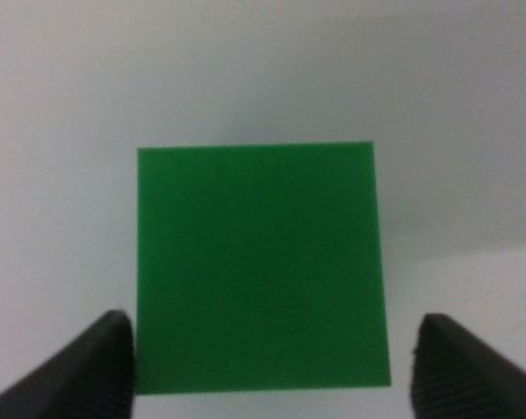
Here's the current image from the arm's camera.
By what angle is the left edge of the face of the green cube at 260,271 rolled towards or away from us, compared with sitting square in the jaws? 0°.
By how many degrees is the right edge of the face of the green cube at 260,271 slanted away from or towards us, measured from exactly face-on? 2° away.
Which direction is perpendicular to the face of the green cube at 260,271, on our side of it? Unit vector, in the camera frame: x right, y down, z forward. x=0.04, y=-0.17, z=-0.99
